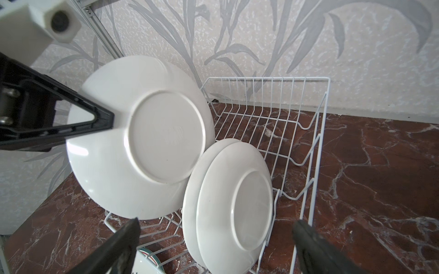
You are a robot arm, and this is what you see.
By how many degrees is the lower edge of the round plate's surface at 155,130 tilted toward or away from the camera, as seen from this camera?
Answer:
4° toward
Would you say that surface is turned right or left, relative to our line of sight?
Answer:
right
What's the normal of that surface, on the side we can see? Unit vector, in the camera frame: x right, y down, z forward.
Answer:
[0.67, -0.03, -0.75]
